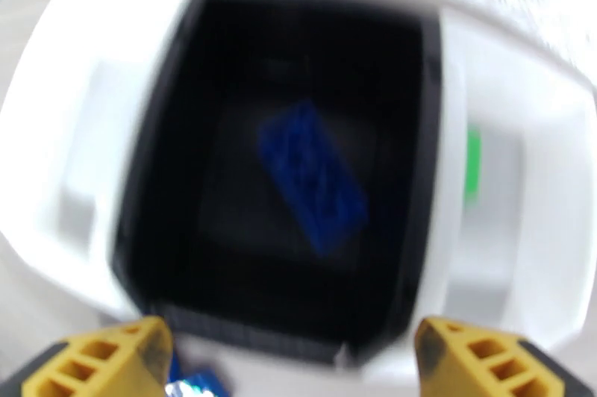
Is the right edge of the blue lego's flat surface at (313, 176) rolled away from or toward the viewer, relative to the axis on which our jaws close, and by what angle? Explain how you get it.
Normal (right, down, forward): x=-0.03, y=-0.05, z=-1.00
Line between the fingertips: x=1.00, y=-0.01, z=0.00
Result: 2° toward the viewer
